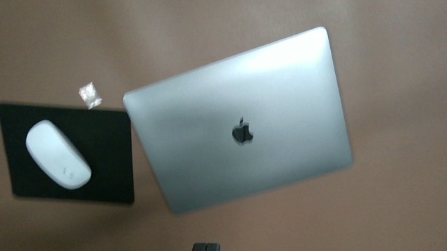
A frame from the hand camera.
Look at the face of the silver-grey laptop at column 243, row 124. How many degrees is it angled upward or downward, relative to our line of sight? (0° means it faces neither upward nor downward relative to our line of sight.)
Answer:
11° downward
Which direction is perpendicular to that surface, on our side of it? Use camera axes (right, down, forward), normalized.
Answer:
x=-0.02, y=0.19, z=-0.98
